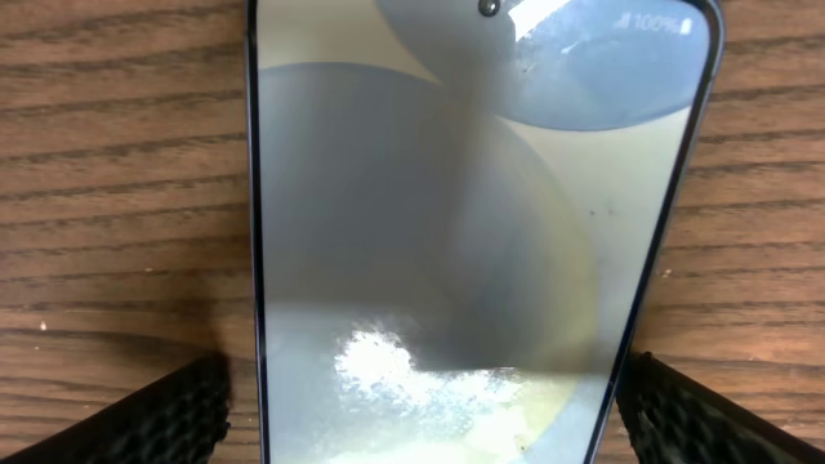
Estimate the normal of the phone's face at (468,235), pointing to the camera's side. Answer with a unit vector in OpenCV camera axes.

x=-0.01, y=0.34, z=-0.94

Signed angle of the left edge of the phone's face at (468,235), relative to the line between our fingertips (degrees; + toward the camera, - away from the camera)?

0

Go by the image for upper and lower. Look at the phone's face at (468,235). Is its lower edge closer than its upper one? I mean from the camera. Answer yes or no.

No.

